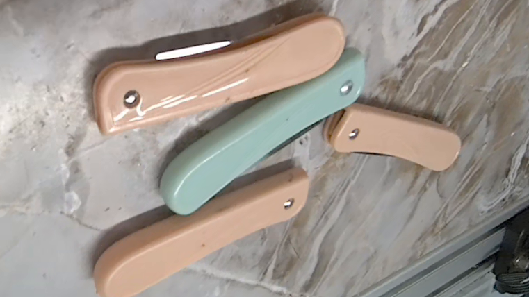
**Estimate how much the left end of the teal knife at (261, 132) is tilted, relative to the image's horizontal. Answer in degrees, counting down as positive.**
32

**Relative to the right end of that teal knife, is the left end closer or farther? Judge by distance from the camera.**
closer

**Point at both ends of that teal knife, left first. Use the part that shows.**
(161, 195) and (369, 64)

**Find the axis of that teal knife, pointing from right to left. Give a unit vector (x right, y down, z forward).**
[-0.79, 0.49, -0.36]

